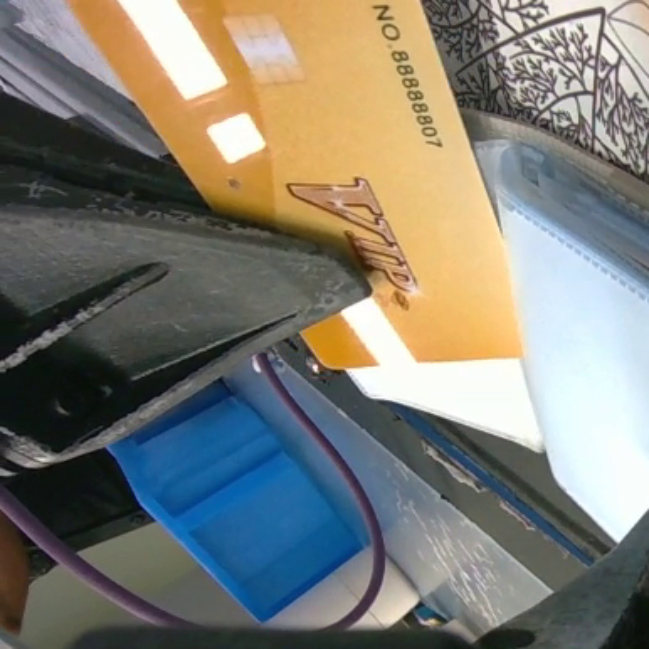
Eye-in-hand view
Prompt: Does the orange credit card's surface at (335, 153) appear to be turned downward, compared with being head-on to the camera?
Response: yes

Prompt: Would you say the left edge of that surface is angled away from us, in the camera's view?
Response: yes

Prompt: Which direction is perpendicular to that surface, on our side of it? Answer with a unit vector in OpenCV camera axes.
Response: [-0.40, 0.66, -0.63]

